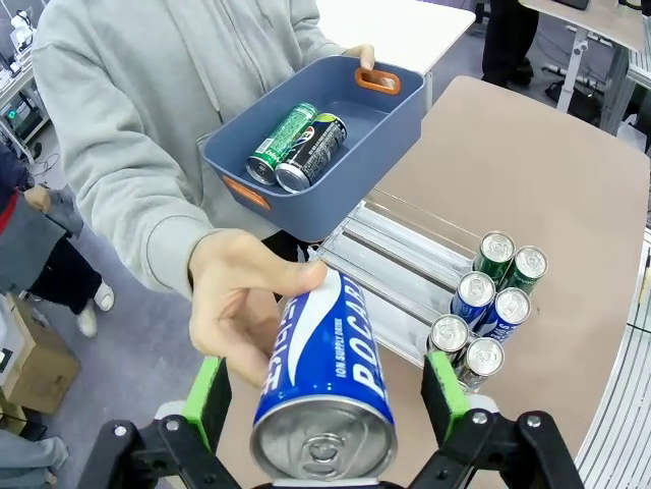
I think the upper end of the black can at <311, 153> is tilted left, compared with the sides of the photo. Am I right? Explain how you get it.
Ends: upper <338, 118>; lower <285, 189>
Result: No.
